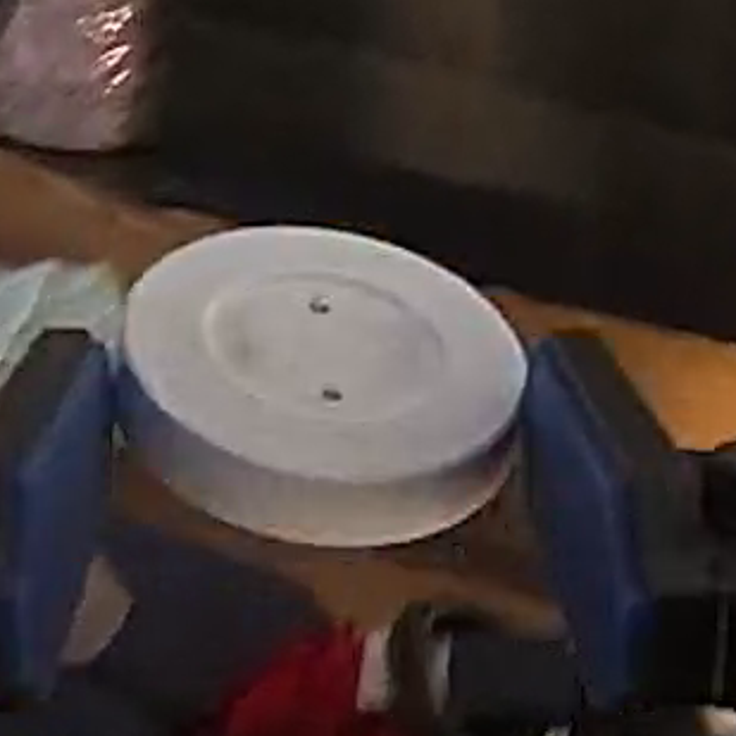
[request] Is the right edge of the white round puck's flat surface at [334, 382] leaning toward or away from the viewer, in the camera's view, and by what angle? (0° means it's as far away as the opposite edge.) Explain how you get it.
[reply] Normal (right, down, forward): x=0.13, y=-0.71, z=-0.69
Result: 10° away
